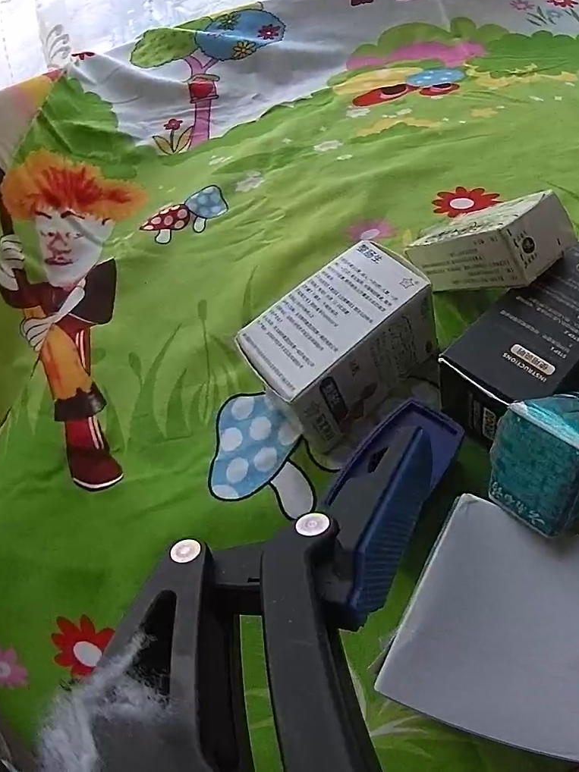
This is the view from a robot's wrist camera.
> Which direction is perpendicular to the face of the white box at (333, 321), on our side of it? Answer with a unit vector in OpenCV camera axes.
(-0.32, -0.50, -0.81)
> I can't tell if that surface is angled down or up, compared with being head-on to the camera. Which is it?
Up.
